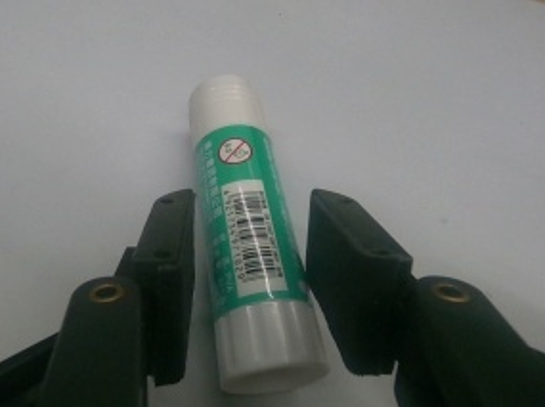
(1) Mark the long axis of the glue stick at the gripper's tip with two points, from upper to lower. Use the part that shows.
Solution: 221,76 and 277,391
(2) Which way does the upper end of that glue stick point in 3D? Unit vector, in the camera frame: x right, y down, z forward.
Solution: (-0.18, -0.81, 0.55)
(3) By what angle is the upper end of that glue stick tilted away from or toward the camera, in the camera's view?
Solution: away by 36 degrees
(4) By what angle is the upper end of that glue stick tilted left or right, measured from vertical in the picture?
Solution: left by 10 degrees
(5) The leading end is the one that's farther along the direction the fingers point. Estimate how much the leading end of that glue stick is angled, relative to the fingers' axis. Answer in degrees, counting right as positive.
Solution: -6
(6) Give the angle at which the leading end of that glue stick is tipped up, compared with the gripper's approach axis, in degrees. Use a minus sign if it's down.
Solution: 36
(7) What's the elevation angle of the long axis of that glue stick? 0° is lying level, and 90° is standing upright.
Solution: 2 degrees
